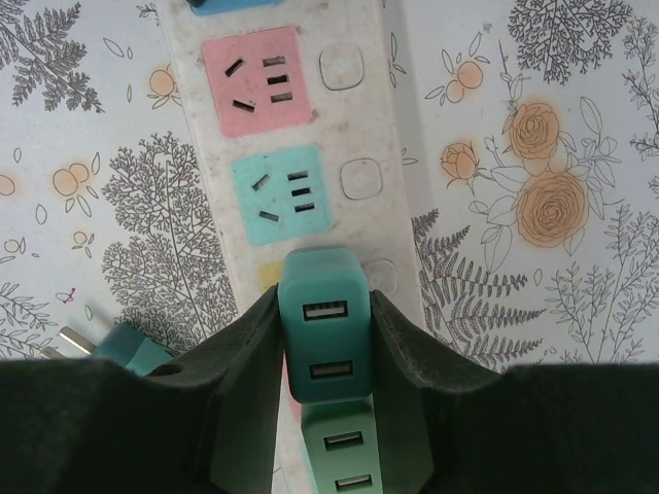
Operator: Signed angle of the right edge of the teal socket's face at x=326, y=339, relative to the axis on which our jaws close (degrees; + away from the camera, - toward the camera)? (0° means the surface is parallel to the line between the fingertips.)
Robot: 2
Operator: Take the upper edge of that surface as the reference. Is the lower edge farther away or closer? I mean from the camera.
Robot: farther away
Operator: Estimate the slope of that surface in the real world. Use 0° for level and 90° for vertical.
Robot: 8 degrees
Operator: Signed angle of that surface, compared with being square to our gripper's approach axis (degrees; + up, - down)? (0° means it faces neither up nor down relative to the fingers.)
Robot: 41
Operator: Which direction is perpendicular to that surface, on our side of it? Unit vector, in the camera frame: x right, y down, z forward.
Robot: x=0.02, y=0.16, z=-0.99
